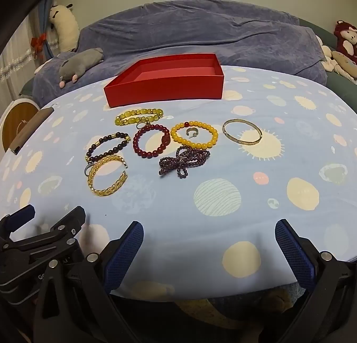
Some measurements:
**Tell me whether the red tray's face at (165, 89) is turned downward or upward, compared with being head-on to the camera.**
downward

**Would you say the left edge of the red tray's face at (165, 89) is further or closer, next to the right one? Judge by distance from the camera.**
further

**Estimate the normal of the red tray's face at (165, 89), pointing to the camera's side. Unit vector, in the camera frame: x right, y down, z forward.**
[-0.08, 0.78, -0.62]

